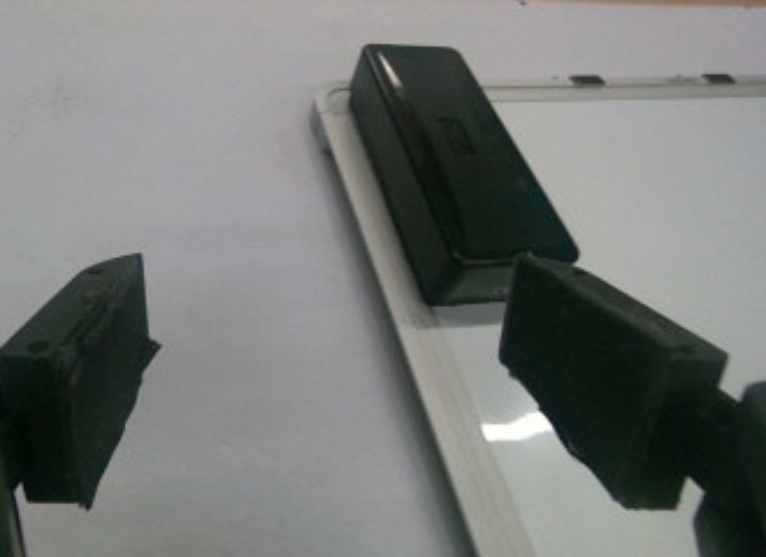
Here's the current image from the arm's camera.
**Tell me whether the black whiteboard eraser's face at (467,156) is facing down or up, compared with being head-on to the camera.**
Up

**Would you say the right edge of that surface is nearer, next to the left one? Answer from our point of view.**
Nope

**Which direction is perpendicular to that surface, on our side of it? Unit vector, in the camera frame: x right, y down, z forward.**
(0.27, -0.55, -0.79)

